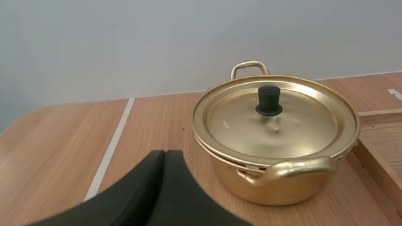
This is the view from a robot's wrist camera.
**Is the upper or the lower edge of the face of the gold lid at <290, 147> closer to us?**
lower

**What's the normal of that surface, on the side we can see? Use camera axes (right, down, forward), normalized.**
(-0.11, -0.84, -0.52)

